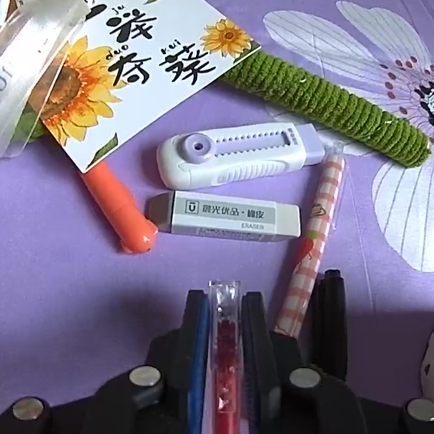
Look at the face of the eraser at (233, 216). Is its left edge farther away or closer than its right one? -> closer
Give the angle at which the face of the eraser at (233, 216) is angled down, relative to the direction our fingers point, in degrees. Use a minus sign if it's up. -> -41
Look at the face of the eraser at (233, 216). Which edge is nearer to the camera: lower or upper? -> the lower edge
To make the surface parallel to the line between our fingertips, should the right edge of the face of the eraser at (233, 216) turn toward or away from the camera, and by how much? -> turn it toward the camera by 10 degrees
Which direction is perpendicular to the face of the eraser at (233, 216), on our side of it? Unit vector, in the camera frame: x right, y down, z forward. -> (0.15, -0.40, -0.90)
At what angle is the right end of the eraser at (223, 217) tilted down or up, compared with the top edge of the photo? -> down by 8 degrees
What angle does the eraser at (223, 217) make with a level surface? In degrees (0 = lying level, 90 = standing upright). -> 1 degree
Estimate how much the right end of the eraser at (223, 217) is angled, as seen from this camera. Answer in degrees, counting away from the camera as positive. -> 7
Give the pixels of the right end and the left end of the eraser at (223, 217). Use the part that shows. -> (301, 228) and (145, 207)
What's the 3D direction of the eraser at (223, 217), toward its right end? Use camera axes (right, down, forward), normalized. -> (0.99, 0.13, 0.09)
